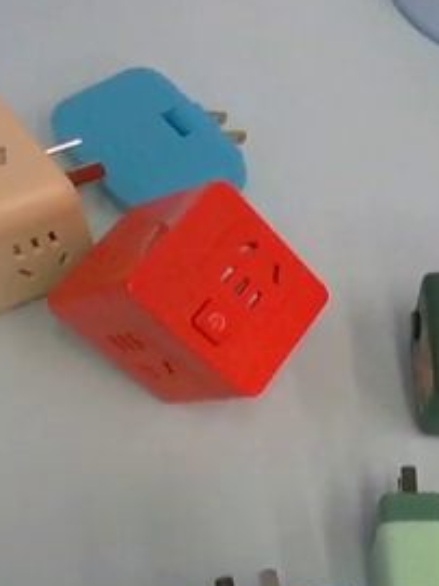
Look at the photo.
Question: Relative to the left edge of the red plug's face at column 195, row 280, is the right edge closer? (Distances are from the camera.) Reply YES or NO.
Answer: NO

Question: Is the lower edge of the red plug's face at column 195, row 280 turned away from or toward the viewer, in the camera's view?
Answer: toward

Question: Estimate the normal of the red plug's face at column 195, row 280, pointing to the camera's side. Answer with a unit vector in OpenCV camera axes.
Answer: (0.50, -0.17, -0.85)

